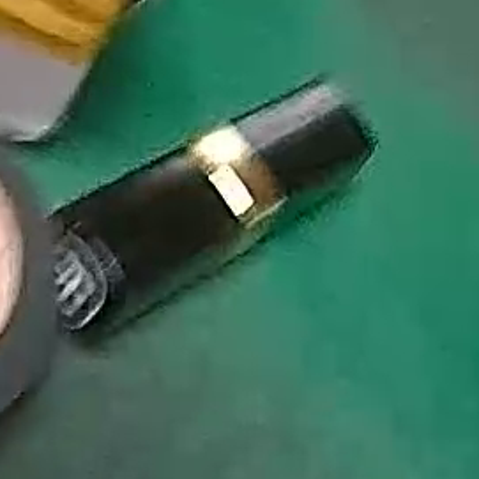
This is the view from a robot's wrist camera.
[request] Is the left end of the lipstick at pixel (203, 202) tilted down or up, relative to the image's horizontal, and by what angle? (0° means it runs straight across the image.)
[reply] 34° down.
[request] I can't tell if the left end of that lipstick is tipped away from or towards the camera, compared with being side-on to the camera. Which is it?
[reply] Towards.
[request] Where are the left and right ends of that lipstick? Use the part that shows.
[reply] (50, 301) and (353, 100)
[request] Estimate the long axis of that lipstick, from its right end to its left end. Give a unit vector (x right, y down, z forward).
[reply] [-0.60, 0.41, -0.69]
